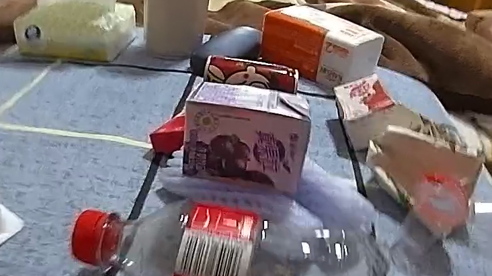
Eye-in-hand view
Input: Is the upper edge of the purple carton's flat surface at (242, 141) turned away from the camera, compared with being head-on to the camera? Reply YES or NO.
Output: NO
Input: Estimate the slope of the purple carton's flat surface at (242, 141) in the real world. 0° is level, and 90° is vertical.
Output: 82 degrees.
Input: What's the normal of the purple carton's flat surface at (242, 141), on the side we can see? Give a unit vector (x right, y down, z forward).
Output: [-0.07, 0.37, -0.92]
